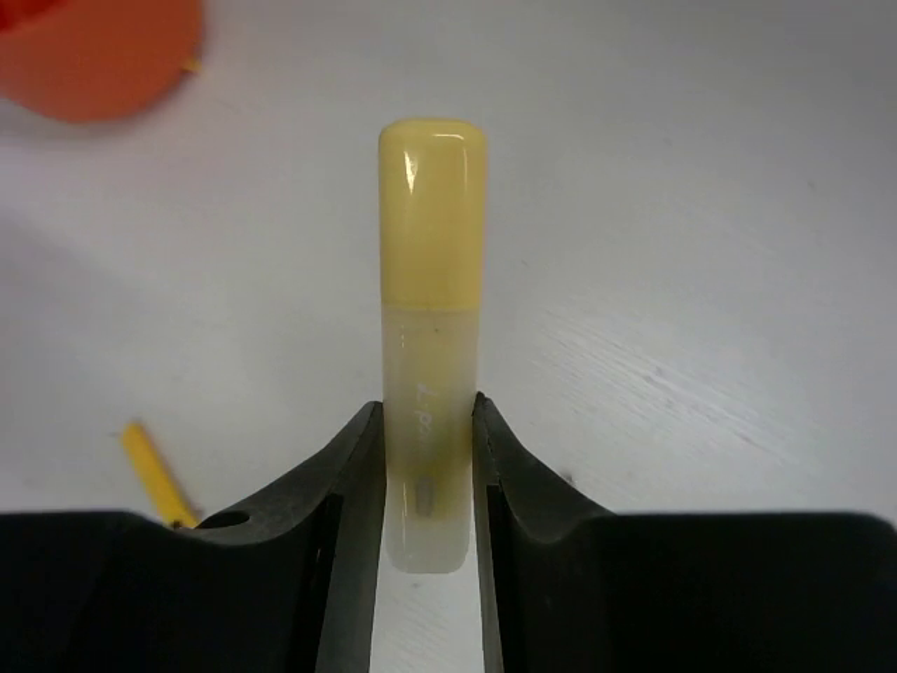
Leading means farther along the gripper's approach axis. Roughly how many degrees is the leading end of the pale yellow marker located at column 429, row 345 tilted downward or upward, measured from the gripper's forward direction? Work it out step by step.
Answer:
Ends: upper column 427, row 119; lower column 432, row 572
Axis, lower to upper (right, down, forward): [0.00, -0.95, -0.31]
Fingers: [0.00, -0.76, 0.65]
Result: Up by 58°.
